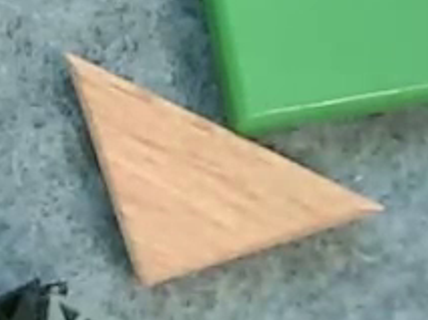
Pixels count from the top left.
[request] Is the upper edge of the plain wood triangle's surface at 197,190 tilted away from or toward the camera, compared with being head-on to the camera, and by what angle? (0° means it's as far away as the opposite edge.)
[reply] 3 deg away
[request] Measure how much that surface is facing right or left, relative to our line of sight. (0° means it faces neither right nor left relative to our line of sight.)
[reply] 4 deg right
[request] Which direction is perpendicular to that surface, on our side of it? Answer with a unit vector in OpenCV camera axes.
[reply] x=0.08, y=-0.08, z=-0.99
